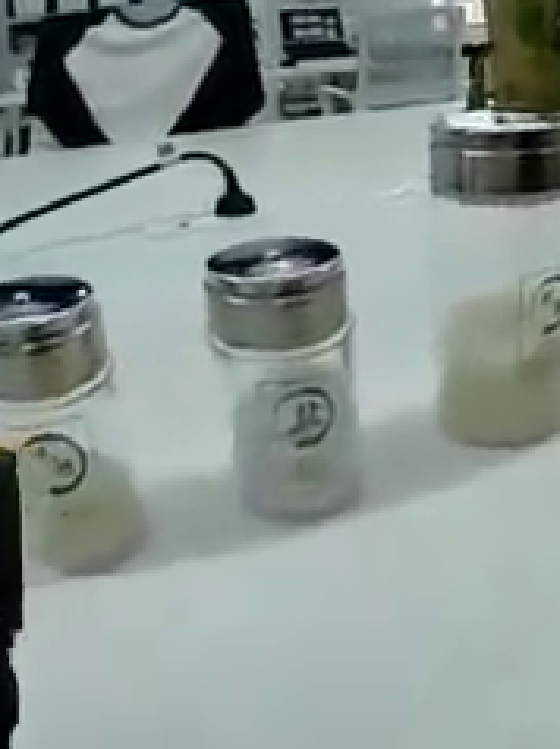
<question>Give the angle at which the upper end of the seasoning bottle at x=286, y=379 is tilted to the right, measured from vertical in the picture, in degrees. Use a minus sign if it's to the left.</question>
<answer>-8</answer>
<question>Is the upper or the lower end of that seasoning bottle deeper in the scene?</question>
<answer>Lower</answer>
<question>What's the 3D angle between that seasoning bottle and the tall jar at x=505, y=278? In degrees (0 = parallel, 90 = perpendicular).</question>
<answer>1°</answer>
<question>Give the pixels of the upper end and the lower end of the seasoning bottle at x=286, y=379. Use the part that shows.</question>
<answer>x=268, y=240 and x=307, y=517</answer>
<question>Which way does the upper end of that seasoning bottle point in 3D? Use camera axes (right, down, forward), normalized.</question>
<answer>[-0.12, -0.90, -0.42]</answer>
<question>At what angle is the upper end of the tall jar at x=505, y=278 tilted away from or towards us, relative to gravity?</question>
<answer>3° away</answer>
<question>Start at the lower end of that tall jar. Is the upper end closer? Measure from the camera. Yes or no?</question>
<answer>Yes</answer>
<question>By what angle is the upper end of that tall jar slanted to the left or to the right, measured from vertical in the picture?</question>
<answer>1° left</answer>
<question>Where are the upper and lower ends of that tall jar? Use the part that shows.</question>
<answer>x=497, y=111 and x=505, y=445</answer>
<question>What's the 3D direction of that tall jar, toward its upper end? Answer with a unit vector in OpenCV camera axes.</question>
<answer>[-0.12, -0.89, -0.44]</answer>
